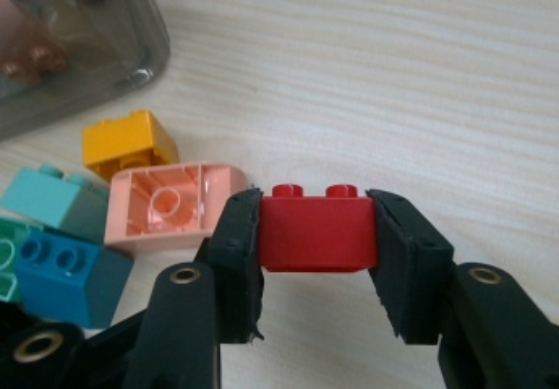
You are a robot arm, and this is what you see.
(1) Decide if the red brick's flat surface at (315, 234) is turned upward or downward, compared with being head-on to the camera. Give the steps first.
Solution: Normal (right, down, forward): x=0.01, y=-0.27, z=-0.96
Result: Upward
